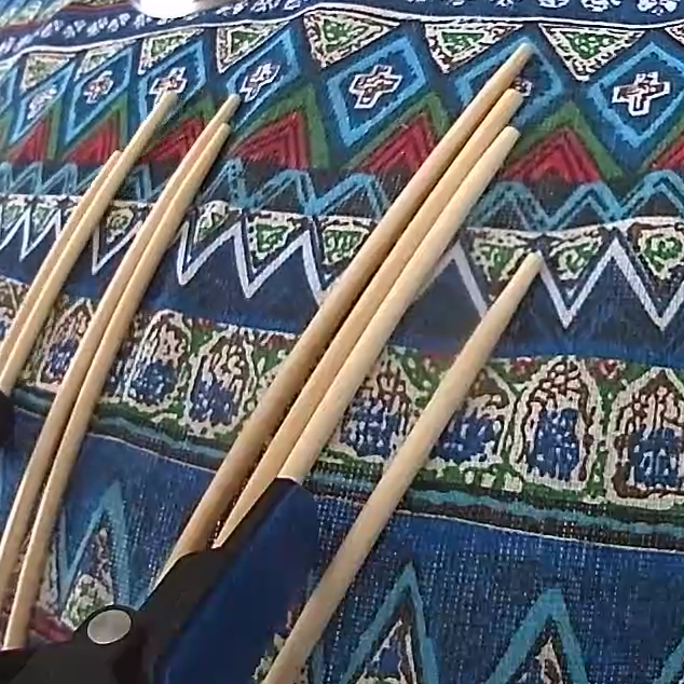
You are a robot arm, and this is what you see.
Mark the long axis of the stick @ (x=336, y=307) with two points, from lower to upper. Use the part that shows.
(x=172, y=582) and (x=529, y=47)
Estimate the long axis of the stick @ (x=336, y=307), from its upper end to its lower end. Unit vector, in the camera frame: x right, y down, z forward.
x=-0.55, y=0.82, z=-0.16
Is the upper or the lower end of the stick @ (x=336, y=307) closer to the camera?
the lower end
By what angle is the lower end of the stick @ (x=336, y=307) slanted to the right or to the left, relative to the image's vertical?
to the left by 34°
